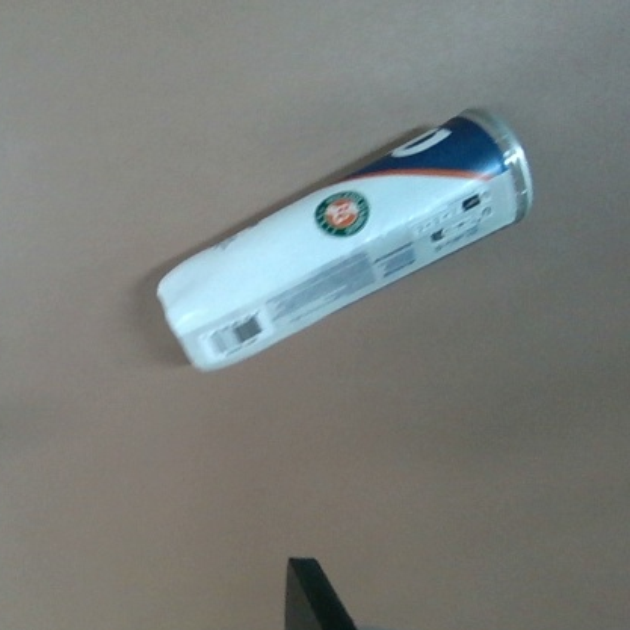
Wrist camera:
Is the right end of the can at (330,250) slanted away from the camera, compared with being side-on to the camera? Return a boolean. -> True
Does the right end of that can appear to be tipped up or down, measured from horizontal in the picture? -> Up
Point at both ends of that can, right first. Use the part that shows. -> (521,145) and (175,335)
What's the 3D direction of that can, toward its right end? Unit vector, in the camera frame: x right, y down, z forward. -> x=0.87, y=-0.47, z=0.11
